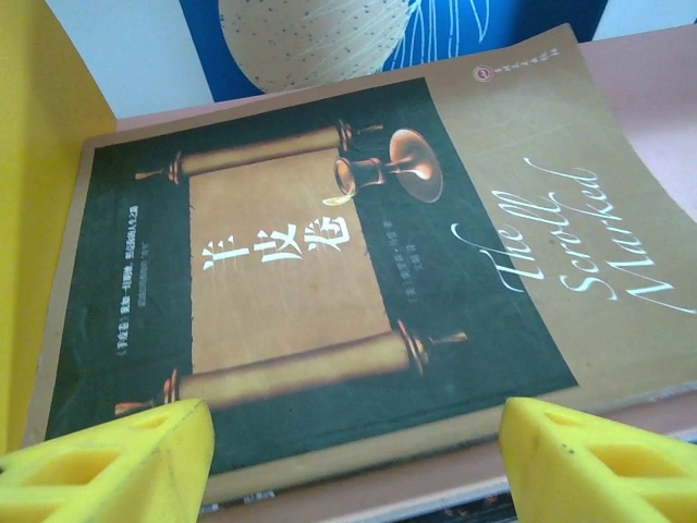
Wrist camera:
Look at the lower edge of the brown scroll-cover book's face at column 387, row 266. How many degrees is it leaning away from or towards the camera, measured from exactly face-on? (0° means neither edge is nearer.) 33° towards
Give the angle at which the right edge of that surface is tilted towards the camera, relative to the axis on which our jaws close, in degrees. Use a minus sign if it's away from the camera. 2
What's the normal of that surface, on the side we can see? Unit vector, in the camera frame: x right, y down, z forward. (-0.05, -0.55, -0.83)
